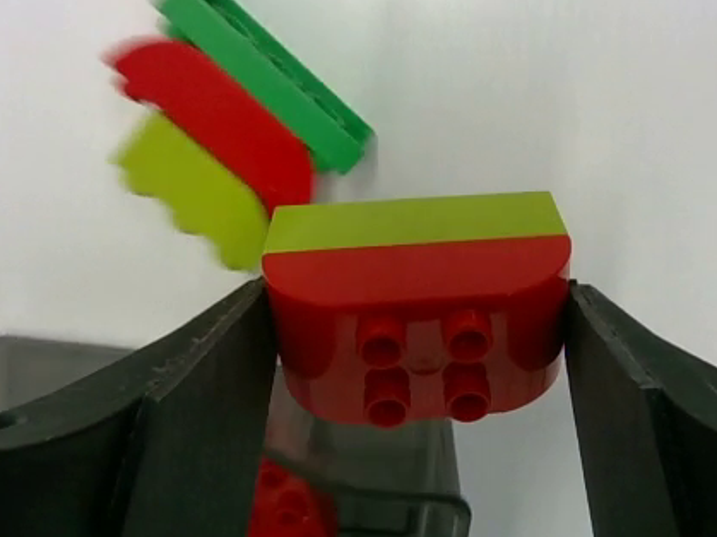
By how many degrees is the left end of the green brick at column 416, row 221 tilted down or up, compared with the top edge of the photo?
3° down.

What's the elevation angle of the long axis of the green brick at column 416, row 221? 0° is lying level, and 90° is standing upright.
2°.

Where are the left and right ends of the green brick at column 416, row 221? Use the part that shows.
column 264, row 230 and column 564, row 212

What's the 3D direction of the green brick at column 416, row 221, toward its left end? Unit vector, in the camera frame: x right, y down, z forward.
[-0.99, 0.06, 0.09]

